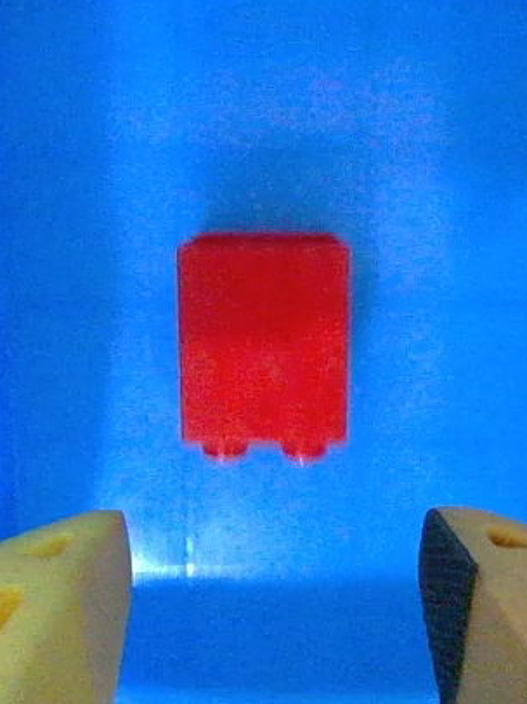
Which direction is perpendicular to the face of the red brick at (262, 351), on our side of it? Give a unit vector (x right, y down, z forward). [-0.03, 0.22, -0.98]
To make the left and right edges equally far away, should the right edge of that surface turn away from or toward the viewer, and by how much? Turn it 2° away from the viewer.
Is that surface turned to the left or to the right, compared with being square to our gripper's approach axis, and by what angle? 1° left.
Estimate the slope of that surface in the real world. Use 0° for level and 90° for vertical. 4°.
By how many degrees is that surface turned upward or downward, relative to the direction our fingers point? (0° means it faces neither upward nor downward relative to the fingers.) 19° up.
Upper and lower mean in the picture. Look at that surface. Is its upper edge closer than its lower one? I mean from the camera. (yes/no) Yes.
